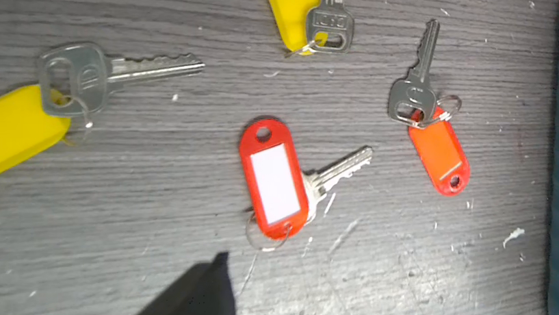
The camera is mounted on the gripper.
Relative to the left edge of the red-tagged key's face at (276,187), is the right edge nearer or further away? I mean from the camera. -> Further away
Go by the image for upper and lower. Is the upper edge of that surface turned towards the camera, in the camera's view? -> Yes
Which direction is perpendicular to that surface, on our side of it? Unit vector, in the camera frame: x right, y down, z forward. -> [0.18, 0.13, -0.98]
